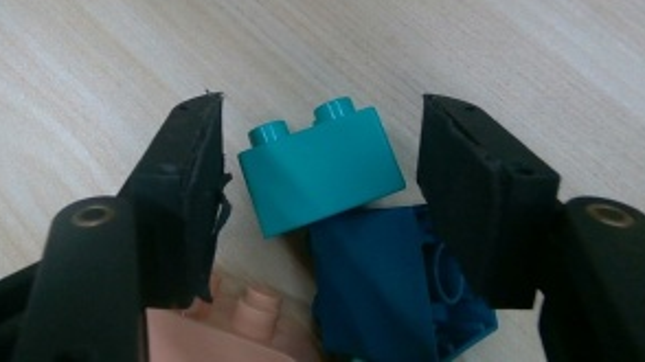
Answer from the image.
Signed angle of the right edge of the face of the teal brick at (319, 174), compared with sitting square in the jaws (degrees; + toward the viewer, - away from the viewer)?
3
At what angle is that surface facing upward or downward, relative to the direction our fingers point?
30° upward
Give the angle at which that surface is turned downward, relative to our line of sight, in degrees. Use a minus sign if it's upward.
-3
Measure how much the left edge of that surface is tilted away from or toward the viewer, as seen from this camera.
2° toward the viewer
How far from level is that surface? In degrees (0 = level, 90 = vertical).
0°
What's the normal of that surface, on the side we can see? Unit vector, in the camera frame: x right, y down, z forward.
[0.04, -0.04, -1.00]
